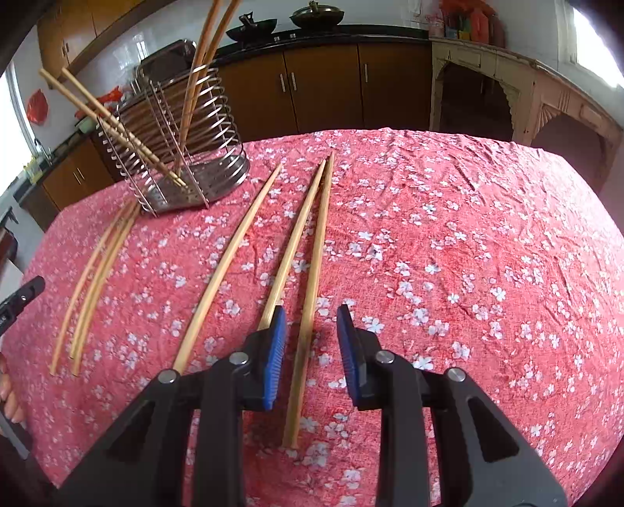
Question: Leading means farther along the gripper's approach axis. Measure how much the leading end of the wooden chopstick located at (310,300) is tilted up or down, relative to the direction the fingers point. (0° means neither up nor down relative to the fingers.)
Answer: Up by 39 degrees.

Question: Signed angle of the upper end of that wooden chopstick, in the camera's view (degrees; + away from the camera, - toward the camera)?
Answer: 38

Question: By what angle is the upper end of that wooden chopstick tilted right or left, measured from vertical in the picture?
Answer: Right by 8 degrees.

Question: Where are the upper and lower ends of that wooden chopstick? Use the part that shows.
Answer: (331,152) and (287,447)

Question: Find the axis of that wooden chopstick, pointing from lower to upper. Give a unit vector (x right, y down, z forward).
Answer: [0.13, -0.80, 0.59]

